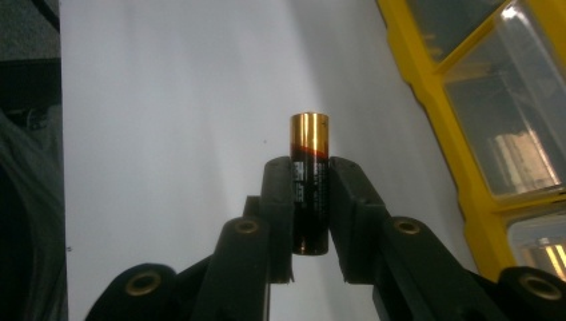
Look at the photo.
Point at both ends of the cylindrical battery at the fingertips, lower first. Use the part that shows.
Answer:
(310,255) and (312,112)
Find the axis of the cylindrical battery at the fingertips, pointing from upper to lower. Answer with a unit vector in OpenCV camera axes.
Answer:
(-0.01, 1.00, 0.00)
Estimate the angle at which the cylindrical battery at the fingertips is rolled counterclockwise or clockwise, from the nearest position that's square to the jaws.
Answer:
0 degrees
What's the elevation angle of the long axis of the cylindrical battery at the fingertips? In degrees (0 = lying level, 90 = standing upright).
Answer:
19 degrees
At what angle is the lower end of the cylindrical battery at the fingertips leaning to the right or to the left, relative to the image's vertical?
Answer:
left by 1 degree
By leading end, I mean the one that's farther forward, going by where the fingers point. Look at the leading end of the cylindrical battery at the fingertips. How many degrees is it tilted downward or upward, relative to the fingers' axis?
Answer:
up by 72 degrees
